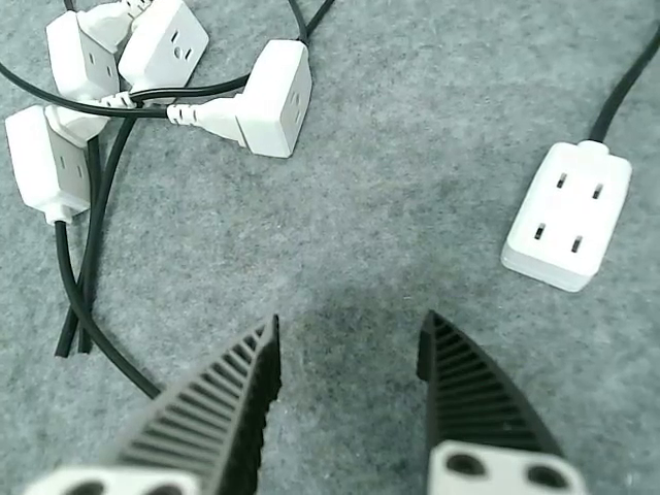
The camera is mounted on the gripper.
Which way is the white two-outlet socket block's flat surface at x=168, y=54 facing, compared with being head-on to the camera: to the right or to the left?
To the right.
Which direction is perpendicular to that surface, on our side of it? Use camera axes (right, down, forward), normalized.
[0.87, 0.20, -0.46]
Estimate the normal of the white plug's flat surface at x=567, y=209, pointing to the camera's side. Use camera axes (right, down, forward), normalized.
[-0.20, -0.40, -0.89]
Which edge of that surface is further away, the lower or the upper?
The upper edge.
